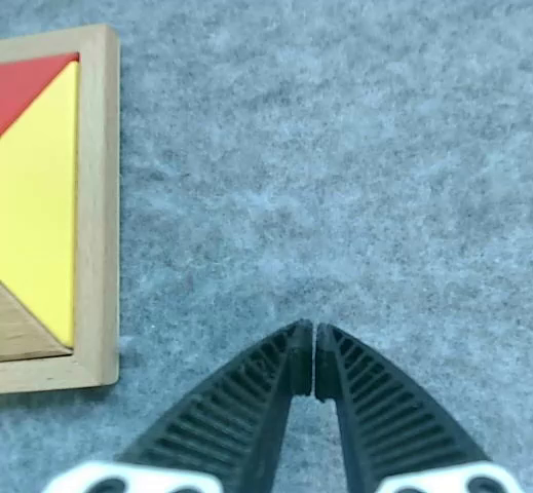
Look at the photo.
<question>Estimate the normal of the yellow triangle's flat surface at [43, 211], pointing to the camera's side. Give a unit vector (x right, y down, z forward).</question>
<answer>x=-0.24, y=-0.18, z=-0.95</answer>
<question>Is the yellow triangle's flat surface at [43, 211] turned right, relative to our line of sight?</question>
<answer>no</answer>
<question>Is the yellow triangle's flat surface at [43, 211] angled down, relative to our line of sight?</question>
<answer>no</answer>
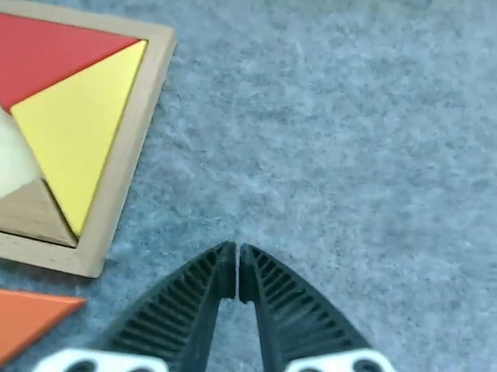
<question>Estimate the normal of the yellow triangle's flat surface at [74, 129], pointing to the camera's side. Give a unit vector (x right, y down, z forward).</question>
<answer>x=-0.01, y=-0.29, z=-0.96</answer>
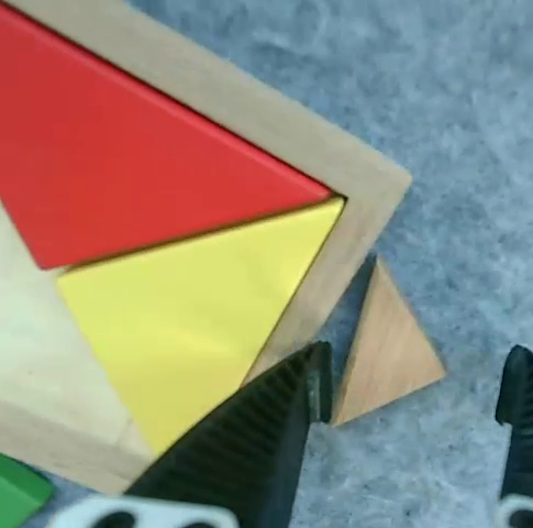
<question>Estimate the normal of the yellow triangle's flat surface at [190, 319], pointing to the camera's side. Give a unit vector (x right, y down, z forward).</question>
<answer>x=-0.22, y=0.38, z=-0.90</answer>
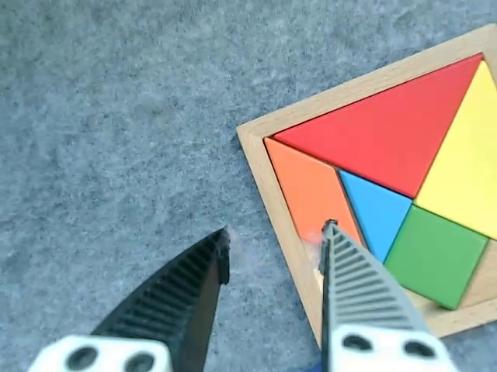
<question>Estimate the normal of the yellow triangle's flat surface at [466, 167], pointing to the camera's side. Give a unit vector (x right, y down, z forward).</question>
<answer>x=-0.14, y=0.02, z=-0.99</answer>
